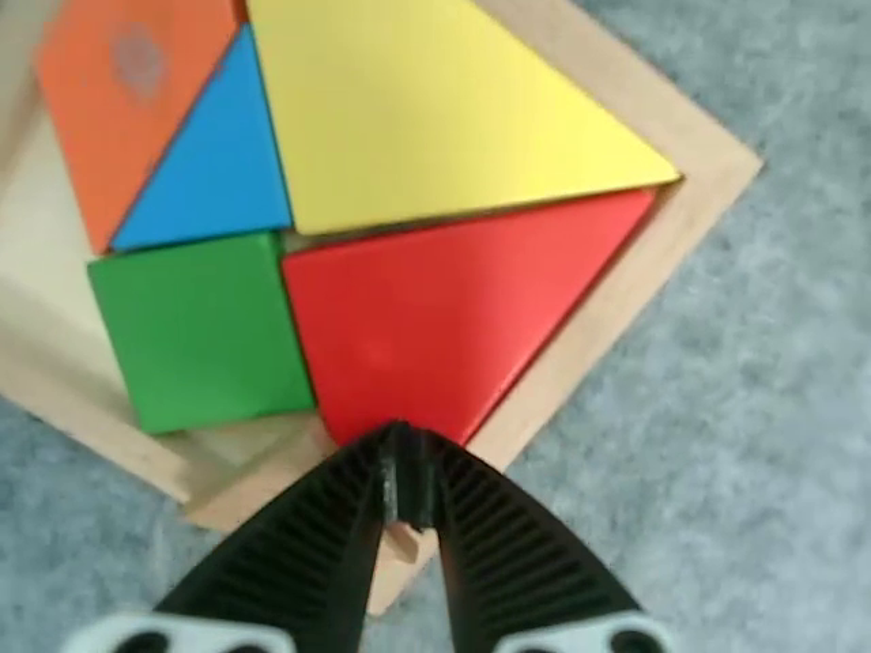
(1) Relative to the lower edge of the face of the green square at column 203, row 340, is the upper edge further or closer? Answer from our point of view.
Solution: closer
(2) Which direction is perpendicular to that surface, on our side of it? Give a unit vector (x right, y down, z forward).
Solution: (-0.05, 0.28, -0.96)
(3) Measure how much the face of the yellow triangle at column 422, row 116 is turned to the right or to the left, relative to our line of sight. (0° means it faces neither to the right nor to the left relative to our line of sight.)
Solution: 3 degrees left
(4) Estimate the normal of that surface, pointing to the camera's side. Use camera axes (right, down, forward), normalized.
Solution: (-0.03, 0.25, -0.97)
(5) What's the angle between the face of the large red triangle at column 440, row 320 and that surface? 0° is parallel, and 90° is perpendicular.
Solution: 1 degree
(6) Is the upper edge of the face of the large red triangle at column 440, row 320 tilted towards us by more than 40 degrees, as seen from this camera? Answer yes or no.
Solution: no
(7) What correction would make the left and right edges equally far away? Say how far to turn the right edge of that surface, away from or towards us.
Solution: turn it 1 degree away from us
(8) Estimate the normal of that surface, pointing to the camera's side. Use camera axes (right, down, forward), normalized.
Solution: (-0.02, 0.28, -0.96)
